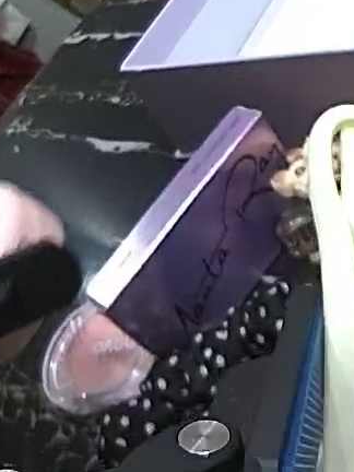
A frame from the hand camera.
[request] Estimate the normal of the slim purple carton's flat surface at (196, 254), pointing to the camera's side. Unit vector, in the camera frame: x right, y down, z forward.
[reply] [0.57, 0.27, -0.78]
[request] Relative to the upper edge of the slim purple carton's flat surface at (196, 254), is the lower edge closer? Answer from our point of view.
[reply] no
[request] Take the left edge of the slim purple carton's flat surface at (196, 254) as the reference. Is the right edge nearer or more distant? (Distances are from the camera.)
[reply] more distant
